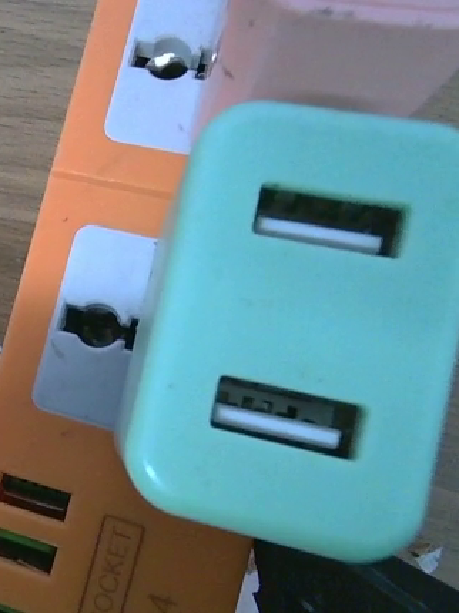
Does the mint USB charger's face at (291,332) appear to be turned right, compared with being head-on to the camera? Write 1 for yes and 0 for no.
1
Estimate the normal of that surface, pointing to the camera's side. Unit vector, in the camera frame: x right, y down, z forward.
[0.18, -0.16, -0.97]
